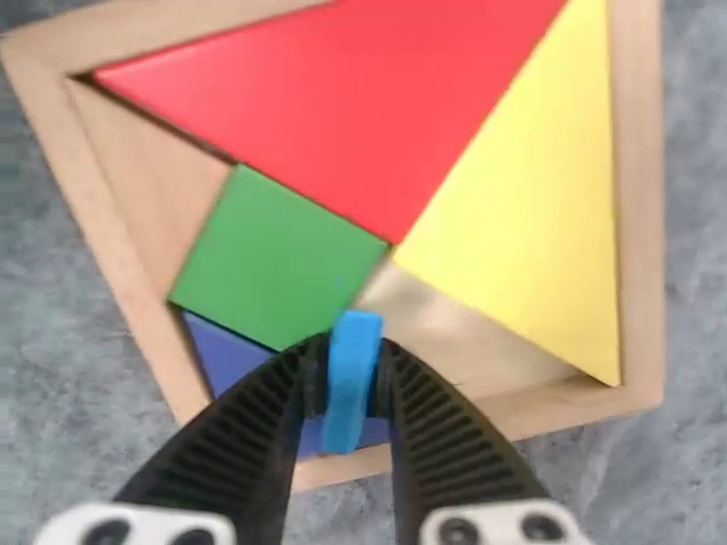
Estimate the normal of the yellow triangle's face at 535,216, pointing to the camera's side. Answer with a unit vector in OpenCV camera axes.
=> (0.11, 0.35, -0.93)
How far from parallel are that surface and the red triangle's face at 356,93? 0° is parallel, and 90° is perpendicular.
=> 1°
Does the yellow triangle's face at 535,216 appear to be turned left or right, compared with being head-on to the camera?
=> right
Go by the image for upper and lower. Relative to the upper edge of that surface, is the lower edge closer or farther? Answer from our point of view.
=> farther
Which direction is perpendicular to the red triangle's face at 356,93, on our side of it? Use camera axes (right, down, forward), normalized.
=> (0.10, 0.35, -0.93)
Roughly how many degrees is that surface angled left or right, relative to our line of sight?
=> right by 5°
